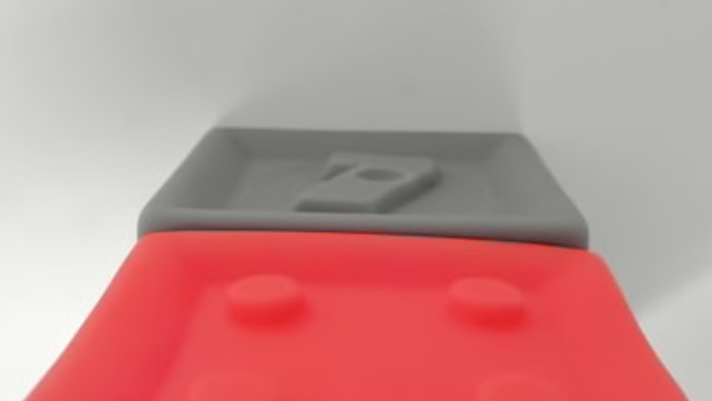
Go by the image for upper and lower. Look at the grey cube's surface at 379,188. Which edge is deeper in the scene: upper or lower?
The upper edge

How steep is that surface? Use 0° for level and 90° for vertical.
88°

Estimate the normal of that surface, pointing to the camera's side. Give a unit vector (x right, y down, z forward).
x=0.01, y=-0.97, z=-0.24

